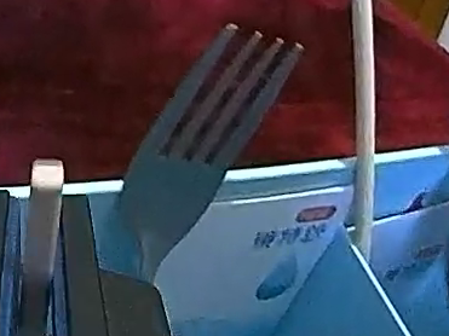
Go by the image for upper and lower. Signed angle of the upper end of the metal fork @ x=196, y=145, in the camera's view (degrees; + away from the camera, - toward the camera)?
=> -21
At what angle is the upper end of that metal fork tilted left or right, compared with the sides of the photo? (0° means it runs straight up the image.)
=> 31 deg right
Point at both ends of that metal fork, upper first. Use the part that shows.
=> x=266, y=25 and x=121, y=262
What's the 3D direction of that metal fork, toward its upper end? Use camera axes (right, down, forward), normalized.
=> (0.50, -0.79, -0.35)
